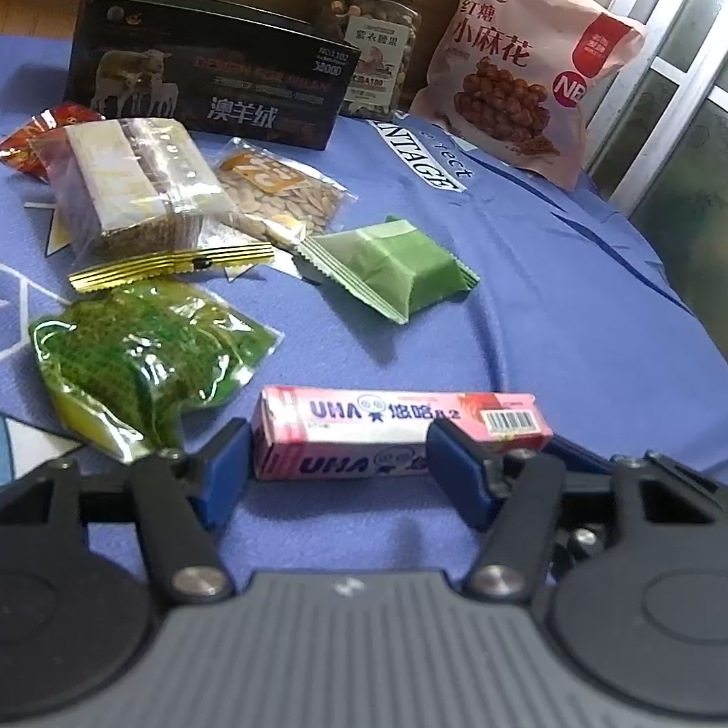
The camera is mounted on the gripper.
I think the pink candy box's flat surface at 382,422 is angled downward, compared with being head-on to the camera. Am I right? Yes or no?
No

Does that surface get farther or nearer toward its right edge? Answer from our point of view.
Farther

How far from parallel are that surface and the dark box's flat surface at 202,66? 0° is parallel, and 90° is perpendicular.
83 deg

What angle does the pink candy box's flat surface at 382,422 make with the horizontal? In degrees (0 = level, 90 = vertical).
2 deg

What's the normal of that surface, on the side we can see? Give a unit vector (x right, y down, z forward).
[0.38, -0.62, -0.68]

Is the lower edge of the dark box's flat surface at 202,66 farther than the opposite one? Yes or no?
Yes

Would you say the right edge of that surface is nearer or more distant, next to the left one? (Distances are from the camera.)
More distant

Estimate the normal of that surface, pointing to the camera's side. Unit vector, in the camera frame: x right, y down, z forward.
[0.41, 0.71, -0.57]

